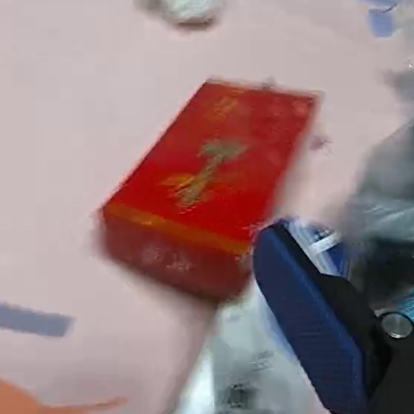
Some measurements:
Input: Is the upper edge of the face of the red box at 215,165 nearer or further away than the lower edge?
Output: Further away
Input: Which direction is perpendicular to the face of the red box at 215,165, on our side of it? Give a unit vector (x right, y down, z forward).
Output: (0.06, -0.65, -0.76)
